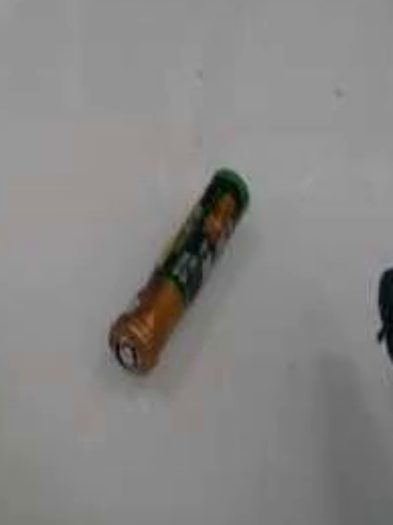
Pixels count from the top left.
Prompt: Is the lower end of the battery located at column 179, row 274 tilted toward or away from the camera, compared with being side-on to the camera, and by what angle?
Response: 39 deg toward

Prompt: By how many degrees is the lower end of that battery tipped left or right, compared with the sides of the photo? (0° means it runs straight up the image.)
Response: 32 deg left

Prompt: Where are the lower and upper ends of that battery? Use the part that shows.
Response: column 122, row 367 and column 239, row 178

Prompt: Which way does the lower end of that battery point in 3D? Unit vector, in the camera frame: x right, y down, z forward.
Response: (-0.48, 0.61, -0.63)

